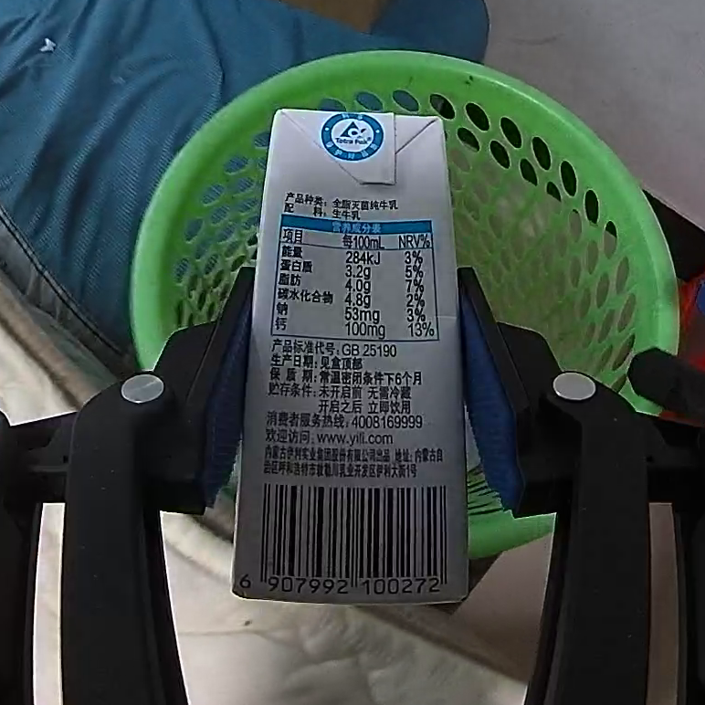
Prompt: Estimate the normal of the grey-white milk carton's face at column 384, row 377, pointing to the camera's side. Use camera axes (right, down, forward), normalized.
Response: (0.13, -0.27, -0.96)

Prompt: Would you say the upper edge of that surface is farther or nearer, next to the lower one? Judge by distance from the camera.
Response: farther

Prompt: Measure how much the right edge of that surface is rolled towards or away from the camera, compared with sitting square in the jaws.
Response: 6° away from the camera

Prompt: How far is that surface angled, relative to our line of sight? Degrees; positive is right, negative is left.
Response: 10

